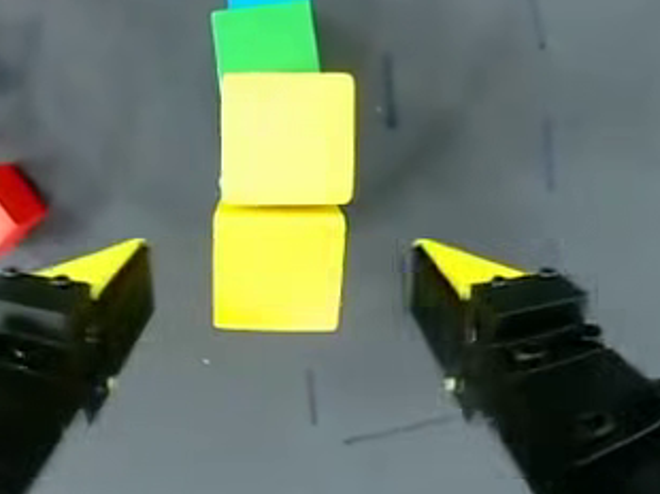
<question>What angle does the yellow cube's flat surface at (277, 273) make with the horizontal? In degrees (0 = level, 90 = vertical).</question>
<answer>2°</answer>
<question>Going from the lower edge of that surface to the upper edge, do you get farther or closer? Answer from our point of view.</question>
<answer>closer</answer>
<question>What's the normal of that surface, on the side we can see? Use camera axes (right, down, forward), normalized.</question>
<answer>(0.13, 0.32, -0.94)</answer>
